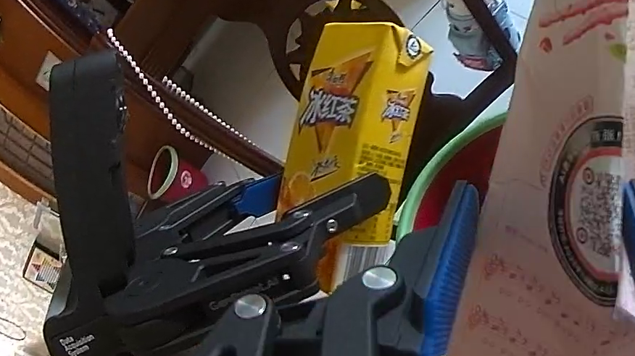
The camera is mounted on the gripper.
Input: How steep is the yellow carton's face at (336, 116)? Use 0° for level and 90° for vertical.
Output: 15°
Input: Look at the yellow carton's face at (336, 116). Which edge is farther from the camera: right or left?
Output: Left
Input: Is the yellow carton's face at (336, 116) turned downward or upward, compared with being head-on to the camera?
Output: Up
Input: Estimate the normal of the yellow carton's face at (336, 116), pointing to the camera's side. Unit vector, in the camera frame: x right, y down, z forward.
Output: [-0.77, -0.11, -0.63]
